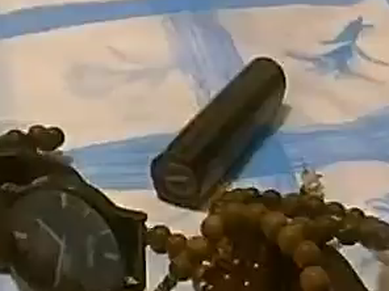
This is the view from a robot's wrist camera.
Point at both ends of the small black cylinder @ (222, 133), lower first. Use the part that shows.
(164, 200) and (279, 65)
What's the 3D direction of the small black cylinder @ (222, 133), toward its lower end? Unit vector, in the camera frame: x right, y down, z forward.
[-0.50, 0.56, -0.66]
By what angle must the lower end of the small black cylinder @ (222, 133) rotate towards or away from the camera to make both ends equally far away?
turn it 43° away from the camera
